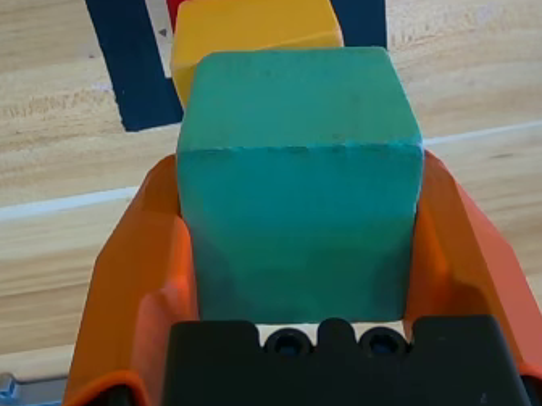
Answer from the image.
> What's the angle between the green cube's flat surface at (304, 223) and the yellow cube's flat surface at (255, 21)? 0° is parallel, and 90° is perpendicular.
79°
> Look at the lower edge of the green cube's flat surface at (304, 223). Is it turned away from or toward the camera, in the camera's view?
away from the camera
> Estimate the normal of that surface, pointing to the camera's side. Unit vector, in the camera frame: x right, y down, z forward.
[-0.03, 0.58, -0.82]
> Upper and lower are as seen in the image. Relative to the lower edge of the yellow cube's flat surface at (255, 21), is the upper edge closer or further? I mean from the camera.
further
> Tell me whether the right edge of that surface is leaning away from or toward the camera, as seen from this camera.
toward the camera
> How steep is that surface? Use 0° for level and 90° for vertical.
85°
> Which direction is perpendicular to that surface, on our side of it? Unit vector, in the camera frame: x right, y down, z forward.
[-0.17, -0.69, -0.71]
